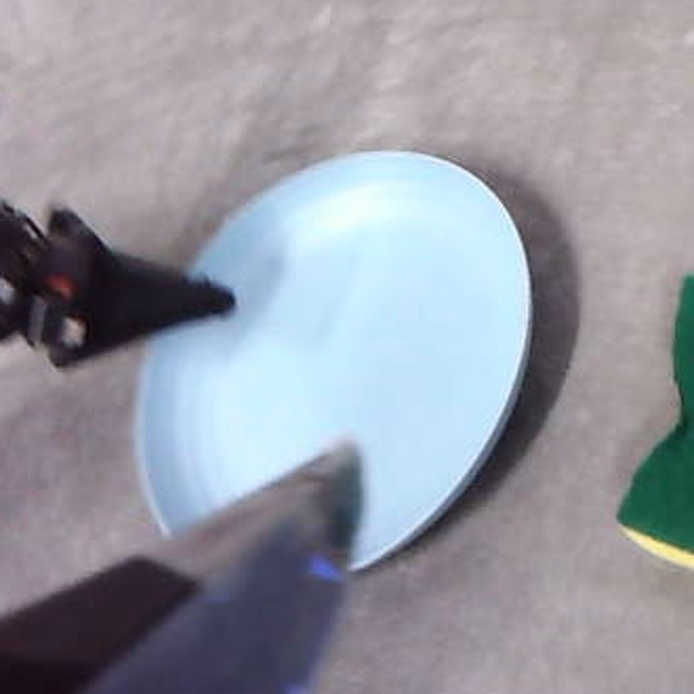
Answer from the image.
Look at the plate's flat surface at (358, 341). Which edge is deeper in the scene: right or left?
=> left
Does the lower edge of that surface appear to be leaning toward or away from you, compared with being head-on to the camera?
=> toward
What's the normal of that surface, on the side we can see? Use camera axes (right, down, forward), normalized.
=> x=-0.61, y=-0.36, z=-0.71
